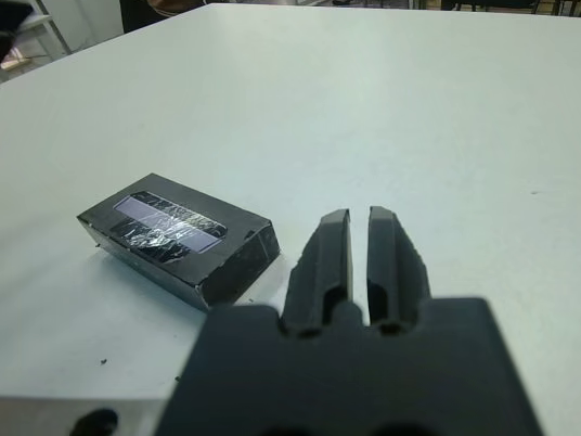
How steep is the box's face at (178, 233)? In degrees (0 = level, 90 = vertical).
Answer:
2°
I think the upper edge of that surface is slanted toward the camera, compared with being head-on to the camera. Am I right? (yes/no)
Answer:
no
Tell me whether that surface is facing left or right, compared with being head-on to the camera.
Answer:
left
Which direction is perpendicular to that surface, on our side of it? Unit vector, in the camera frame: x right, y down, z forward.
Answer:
x=-0.24, y=-0.71, z=-0.67
